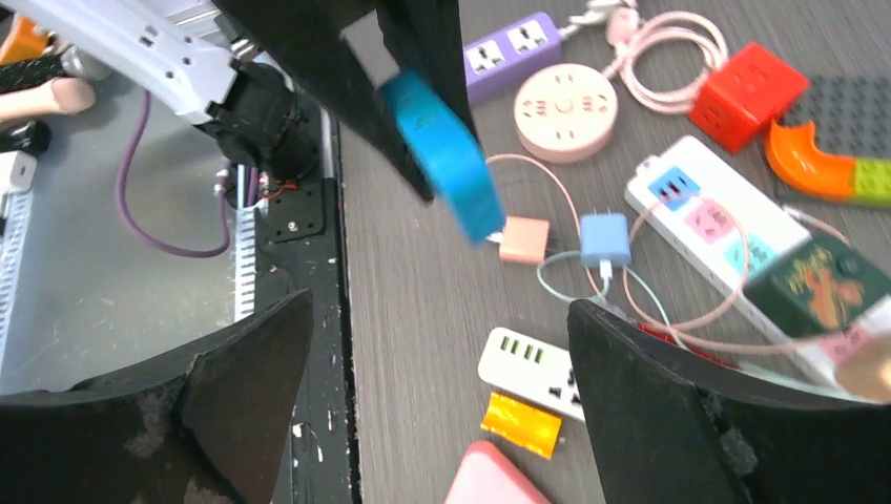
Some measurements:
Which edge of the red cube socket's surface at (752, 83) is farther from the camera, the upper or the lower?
upper
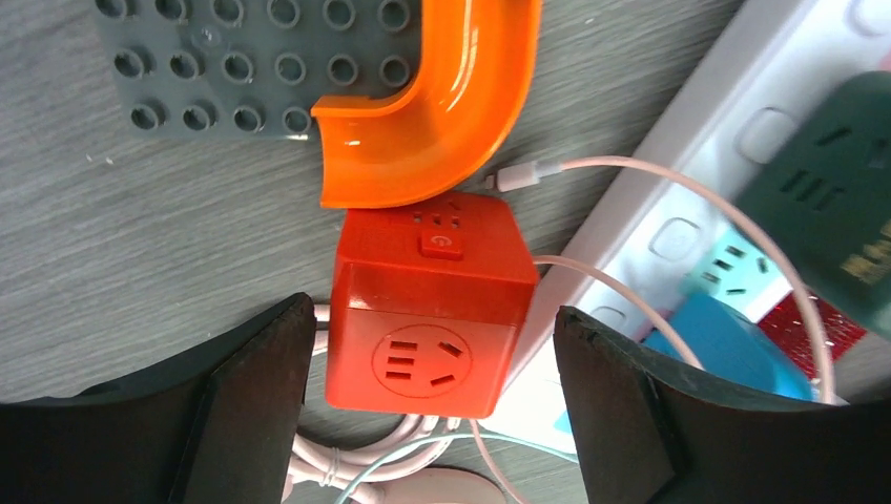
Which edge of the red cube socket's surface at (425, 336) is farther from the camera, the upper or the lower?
lower
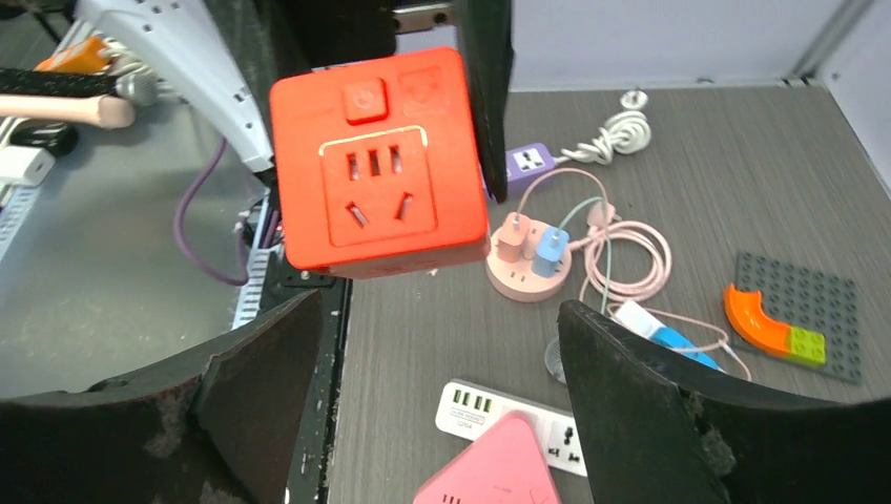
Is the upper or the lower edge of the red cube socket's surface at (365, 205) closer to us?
lower
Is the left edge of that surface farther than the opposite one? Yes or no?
yes
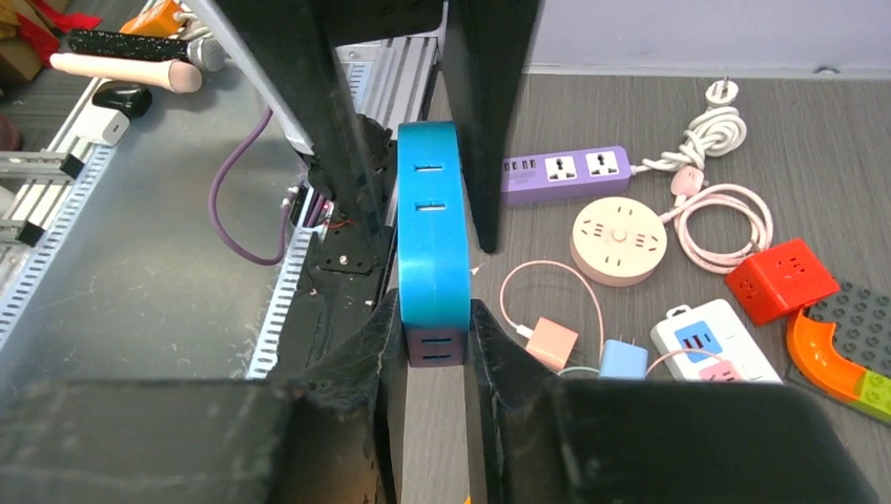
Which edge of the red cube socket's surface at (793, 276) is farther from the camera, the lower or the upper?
upper
